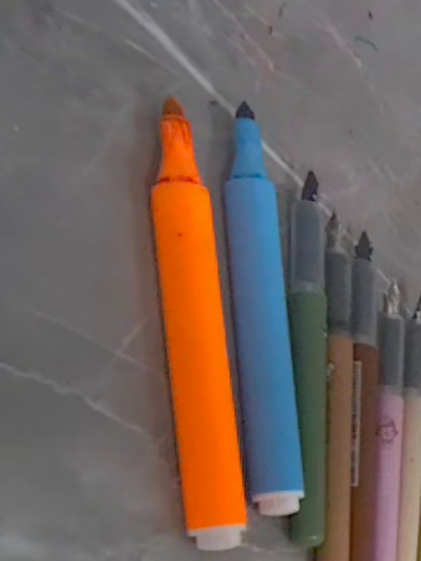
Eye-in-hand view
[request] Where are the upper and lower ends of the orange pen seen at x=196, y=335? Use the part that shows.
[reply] x=171, y=99 and x=219, y=549
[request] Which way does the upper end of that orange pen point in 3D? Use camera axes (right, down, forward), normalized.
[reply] (-0.05, -0.95, 0.30)
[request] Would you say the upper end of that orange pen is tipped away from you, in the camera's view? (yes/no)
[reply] Yes.
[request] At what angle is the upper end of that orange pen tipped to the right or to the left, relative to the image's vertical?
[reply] Left by 6 deg.
